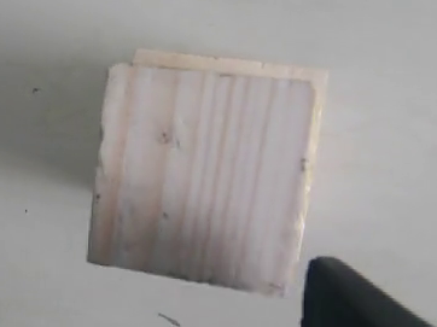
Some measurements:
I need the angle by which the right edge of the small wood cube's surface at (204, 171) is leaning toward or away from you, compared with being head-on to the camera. toward me by 5°
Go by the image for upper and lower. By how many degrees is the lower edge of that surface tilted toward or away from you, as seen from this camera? away from me by 6°
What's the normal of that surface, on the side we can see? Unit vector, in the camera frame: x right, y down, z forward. (-0.06, 0.09, -0.99)
